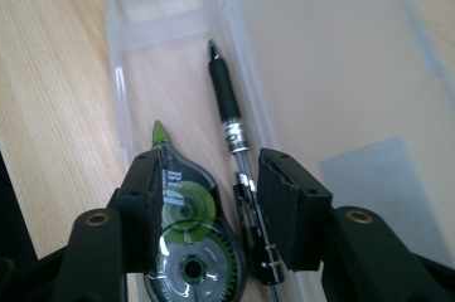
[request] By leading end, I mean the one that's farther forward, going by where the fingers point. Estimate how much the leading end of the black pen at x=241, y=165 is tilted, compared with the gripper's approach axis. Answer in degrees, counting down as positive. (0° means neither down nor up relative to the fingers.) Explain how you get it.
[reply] Ends: upper x=213, y=39; lower x=270, y=301
Axis, lower to upper (right, down, forward): (-0.20, -0.96, 0.21)
Fingers: (-0.14, -0.29, 0.94)
Result: -59
